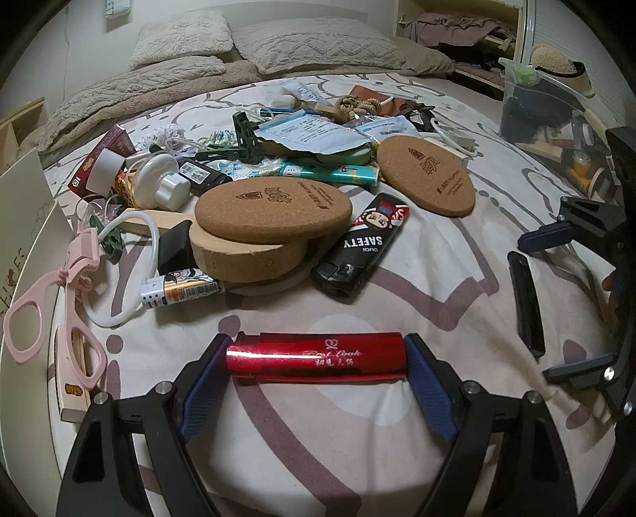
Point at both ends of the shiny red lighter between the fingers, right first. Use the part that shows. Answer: (406, 356) and (226, 355)
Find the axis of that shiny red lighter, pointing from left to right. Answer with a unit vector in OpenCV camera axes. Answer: x=1.00, y=0.01, z=0.01
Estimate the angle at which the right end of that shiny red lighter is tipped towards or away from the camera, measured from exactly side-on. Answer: 0°
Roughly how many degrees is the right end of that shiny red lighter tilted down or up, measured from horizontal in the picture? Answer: 0°
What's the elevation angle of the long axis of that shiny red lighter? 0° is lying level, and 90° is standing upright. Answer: 2°
